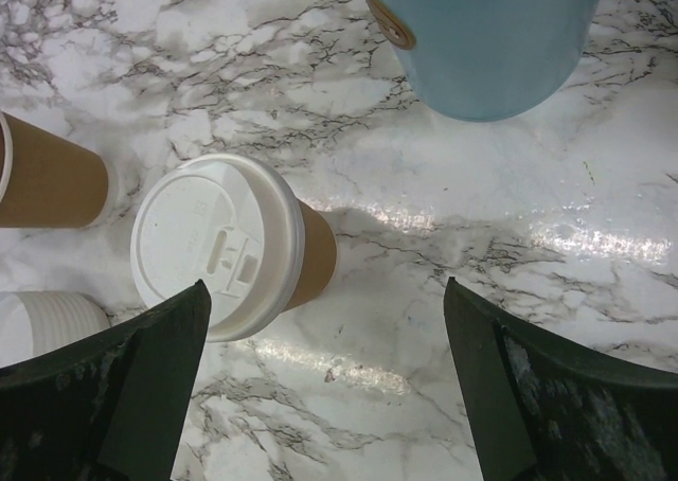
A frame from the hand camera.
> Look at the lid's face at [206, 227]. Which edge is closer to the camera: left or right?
the right edge
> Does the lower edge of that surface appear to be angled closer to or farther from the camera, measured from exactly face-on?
closer
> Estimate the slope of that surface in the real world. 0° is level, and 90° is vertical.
3 degrees
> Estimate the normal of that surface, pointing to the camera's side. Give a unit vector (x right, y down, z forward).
x=-0.41, y=-0.08, z=-0.91
